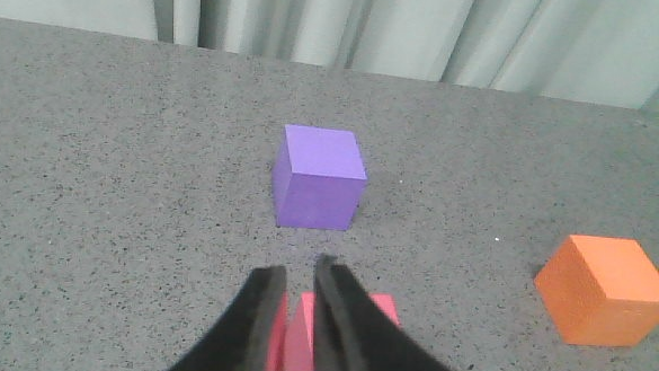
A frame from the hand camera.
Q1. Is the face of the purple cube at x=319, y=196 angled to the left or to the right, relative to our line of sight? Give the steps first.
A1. Normal (right, down, forward): x=0.13, y=0.69, z=-0.72
Result: to the right

